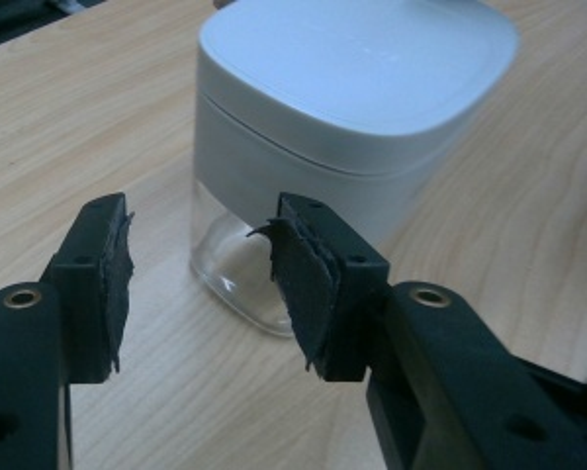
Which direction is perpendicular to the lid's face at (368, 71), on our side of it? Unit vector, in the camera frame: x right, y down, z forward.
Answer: x=0.21, y=-0.58, z=-0.78
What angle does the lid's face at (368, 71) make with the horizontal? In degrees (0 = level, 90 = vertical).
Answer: 1°
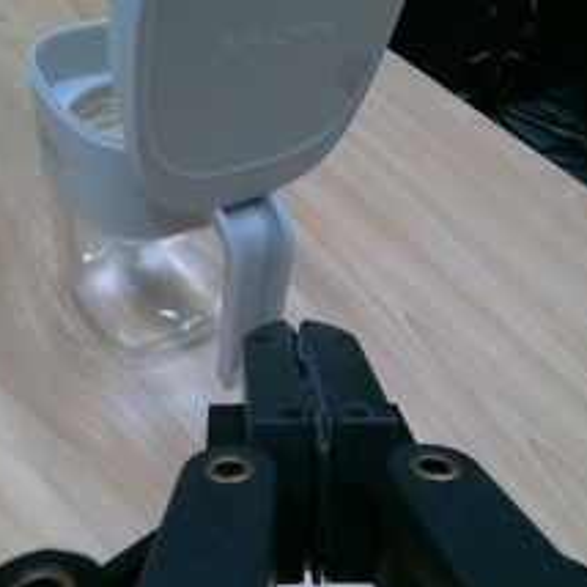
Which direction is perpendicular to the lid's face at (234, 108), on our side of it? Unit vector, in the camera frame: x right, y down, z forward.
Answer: x=0.57, y=0.67, z=-0.46
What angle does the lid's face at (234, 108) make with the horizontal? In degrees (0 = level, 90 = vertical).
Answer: 90°
